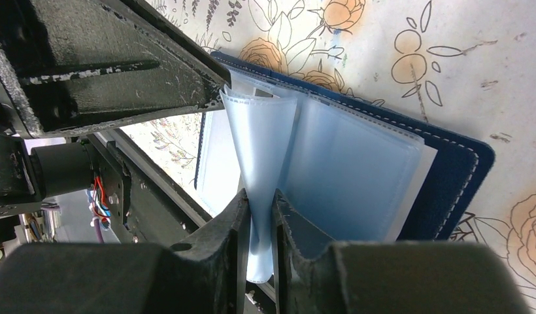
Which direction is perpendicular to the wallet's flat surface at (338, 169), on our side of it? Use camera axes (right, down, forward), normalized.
x=-0.71, y=0.15, z=-0.69
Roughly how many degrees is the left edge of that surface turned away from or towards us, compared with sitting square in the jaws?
Away from us by 46°
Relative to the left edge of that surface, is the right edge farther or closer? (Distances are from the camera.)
Closer
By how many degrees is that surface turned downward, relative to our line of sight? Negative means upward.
12
